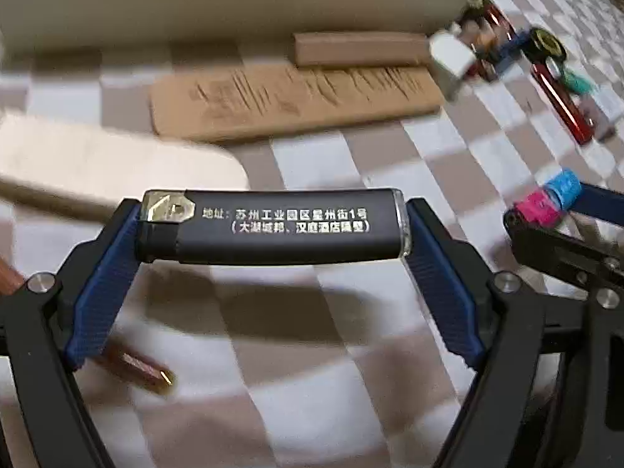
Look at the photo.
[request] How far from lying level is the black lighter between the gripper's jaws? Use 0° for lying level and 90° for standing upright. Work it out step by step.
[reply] Ends: left <134, 227>; right <408, 220>
Axis, right to left (right, down, forward): x=-0.99, y=0.04, z=-0.11
Up: x=0.27, y=-0.39, z=-0.88
Result: 11 deg
